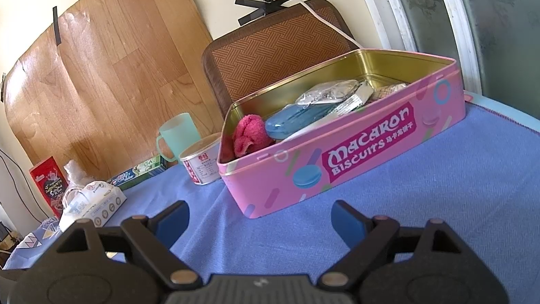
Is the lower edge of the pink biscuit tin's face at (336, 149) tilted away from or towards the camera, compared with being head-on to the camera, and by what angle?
25 deg away.

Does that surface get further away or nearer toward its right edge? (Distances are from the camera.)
Further away.

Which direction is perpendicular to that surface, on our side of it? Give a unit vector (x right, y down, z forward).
(0.09, 0.41, -0.91)

